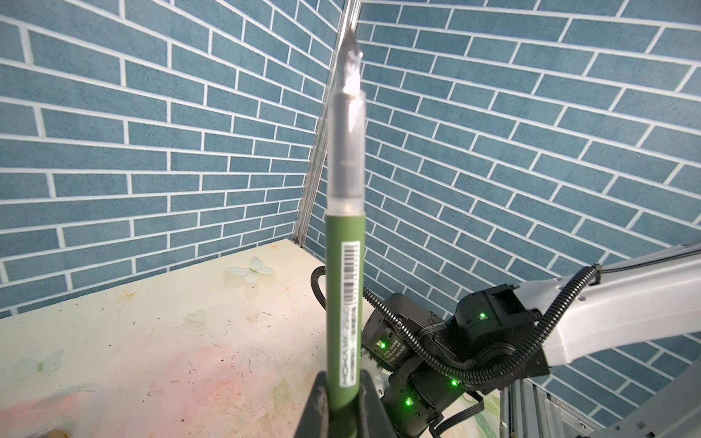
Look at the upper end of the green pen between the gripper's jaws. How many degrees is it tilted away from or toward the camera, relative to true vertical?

Away by 11 deg

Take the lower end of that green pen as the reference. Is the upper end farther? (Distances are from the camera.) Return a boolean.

False

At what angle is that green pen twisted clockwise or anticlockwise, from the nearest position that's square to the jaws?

Clockwise by 1 deg

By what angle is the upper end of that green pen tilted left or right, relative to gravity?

Left by 18 deg

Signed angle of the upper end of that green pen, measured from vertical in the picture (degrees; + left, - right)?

-1

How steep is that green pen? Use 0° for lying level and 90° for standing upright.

69 deg

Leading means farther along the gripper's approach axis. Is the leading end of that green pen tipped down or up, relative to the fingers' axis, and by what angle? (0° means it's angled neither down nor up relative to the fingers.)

Up by 75 deg

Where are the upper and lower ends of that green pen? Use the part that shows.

x=347, y=31 and x=342, y=416

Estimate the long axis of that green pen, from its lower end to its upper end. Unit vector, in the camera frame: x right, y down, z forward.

(0.02, -0.99, -0.12)

